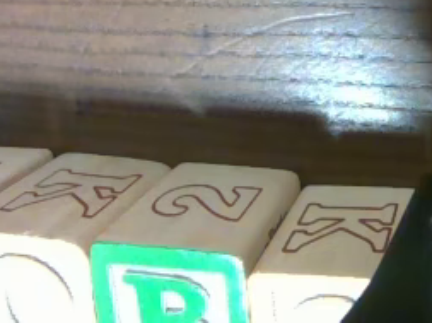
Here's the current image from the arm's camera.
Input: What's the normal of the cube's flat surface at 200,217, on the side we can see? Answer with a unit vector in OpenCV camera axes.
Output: x=-0.11, y=-0.88, z=-0.45
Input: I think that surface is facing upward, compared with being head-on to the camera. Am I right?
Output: yes
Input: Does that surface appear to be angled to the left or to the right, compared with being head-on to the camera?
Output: to the left
